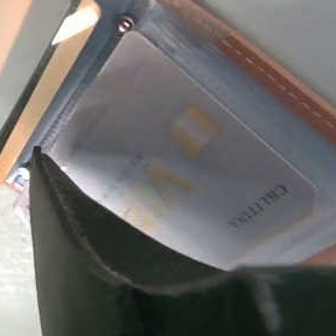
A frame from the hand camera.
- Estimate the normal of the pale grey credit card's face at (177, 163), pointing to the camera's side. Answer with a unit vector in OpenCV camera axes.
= (-0.48, 0.44, -0.76)
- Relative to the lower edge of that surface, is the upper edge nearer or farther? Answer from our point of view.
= nearer
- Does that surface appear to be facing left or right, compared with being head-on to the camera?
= left
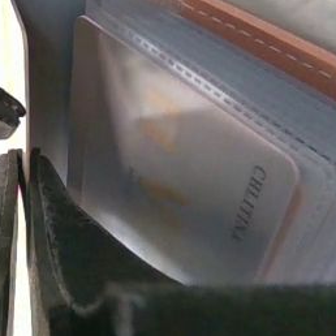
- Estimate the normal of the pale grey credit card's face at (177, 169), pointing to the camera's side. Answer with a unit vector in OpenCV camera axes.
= (-0.67, 0.39, -0.63)
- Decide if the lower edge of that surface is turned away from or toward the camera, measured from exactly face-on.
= away
